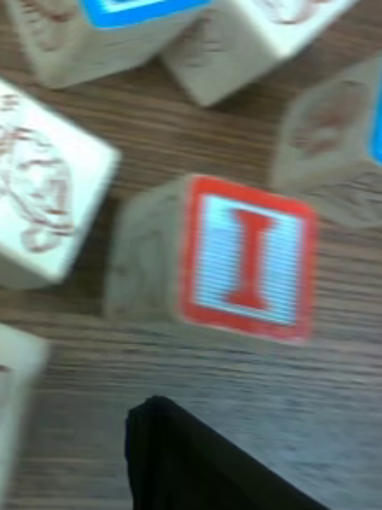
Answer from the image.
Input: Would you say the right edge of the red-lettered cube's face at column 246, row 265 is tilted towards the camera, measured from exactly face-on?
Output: nope
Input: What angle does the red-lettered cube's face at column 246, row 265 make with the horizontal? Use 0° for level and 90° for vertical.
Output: 1°
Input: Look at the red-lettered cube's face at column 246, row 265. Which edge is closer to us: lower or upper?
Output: the lower edge
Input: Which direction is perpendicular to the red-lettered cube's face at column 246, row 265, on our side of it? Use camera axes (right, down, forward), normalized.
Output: [0.53, -0.14, -0.84]
